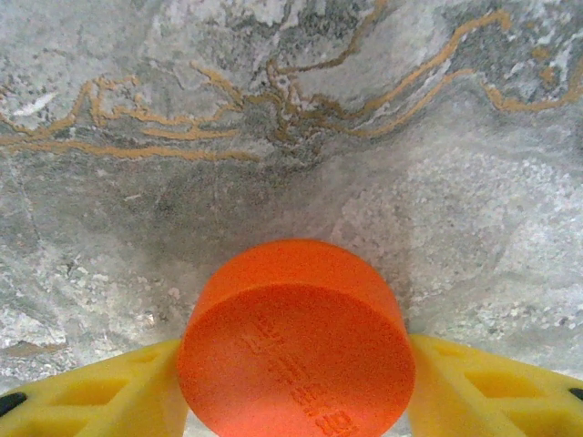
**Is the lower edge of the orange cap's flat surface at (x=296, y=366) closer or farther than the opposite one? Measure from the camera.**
Farther.

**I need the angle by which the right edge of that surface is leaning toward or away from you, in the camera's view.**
2 degrees toward.

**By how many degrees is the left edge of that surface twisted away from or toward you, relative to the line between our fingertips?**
2 degrees away.

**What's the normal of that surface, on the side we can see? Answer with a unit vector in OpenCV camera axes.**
[-0.04, 0.35, -0.94]

